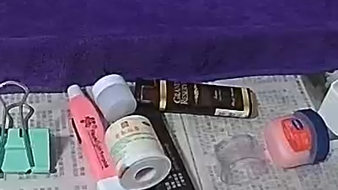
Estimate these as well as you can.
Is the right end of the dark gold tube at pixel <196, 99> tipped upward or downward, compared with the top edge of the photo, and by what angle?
down by 5 deg
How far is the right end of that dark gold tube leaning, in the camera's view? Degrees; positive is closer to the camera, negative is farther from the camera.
-11
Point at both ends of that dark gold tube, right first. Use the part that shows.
<258, 104> and <134, 93>
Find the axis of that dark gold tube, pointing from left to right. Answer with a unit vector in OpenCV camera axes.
(0.99, 0.09, 0.14)
